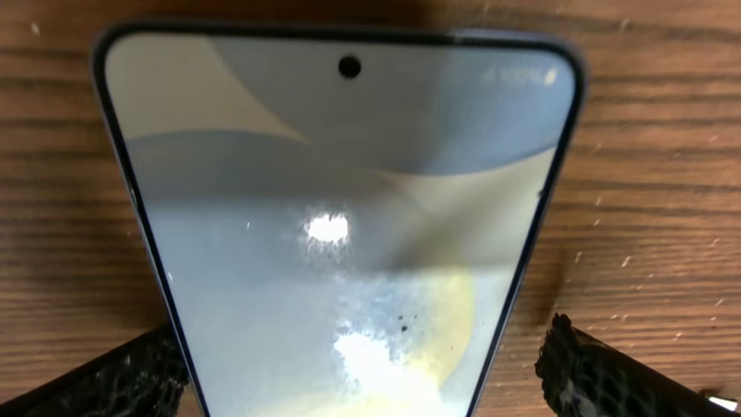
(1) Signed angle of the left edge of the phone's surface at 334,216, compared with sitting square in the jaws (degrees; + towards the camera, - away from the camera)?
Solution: 3
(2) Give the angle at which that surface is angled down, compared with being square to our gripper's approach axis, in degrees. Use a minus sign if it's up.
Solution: 4
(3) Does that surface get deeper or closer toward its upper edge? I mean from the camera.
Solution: Closer
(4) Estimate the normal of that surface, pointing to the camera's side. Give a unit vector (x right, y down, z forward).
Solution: [0.05, 0.49, -0.87]
